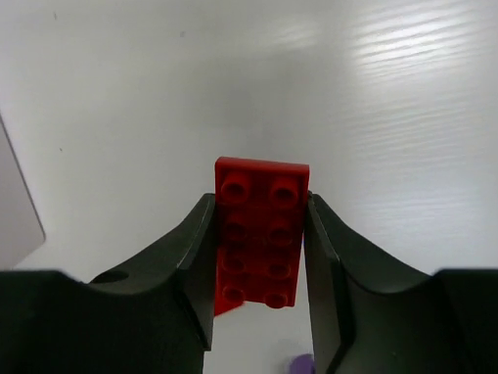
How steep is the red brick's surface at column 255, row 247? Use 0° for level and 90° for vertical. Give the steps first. Normal (right, down, forward): [-0.09, 0.48, -0.87]
Up: [-0.18, 0.38, -0.91]
Result: 8°
